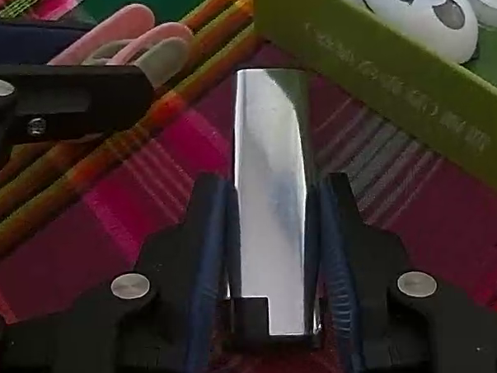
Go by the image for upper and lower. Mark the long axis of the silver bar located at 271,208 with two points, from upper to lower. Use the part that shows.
268,69 and 274,346
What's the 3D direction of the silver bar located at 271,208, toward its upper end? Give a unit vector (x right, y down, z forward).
(0.00, -0.92, 0.40)
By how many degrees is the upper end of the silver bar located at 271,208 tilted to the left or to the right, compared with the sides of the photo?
left by 1°
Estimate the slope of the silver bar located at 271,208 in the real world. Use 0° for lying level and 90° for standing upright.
1°
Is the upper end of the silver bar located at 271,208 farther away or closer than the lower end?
farther away
